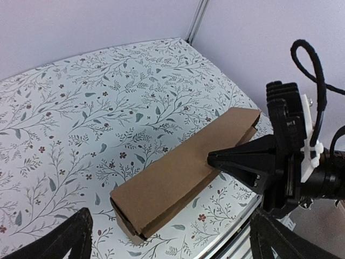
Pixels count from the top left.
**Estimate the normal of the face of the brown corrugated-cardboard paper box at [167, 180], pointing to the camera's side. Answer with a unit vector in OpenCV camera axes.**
(0.03, -0.74, -0.67)

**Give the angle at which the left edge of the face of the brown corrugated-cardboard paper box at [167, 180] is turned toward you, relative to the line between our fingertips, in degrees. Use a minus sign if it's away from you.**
1

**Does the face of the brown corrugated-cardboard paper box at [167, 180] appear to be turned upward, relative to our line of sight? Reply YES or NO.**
YES

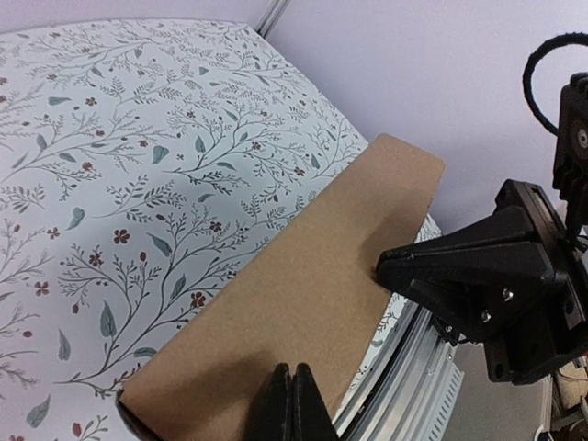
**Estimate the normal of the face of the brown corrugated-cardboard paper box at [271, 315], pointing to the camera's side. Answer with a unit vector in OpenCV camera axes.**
(0.34, -0.62, -0.70)

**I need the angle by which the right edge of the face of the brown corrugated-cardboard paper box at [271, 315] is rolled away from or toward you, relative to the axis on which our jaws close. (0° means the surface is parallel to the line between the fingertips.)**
Away from me by 19 degrees

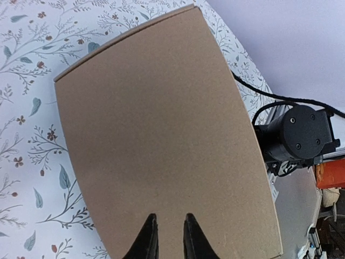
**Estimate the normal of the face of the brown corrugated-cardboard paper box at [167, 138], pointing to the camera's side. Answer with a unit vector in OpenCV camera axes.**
(-0.28, 0.00, -0.96)

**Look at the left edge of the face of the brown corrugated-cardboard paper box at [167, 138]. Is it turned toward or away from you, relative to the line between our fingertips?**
Away from me

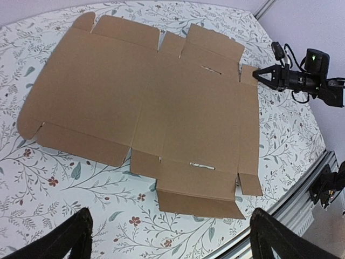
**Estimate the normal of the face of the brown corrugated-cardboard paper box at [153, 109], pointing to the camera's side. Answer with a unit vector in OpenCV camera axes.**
(0.32, -0.31, -0.90)

